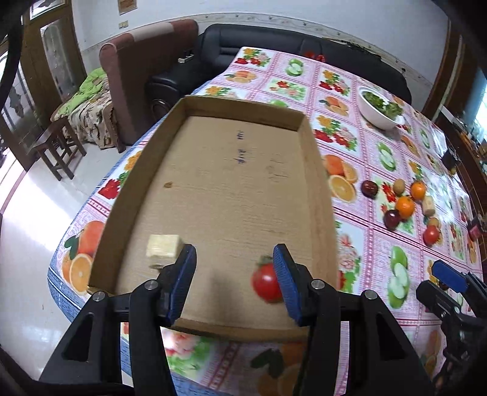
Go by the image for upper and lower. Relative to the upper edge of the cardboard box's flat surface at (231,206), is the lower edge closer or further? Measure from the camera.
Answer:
Closer.
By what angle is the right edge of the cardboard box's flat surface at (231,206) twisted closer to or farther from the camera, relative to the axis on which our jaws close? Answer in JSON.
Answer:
{"direction": "farther", "degrees": 3}
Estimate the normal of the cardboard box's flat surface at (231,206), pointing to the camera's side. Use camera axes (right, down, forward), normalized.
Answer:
(0.10, -0.55, -0.83)
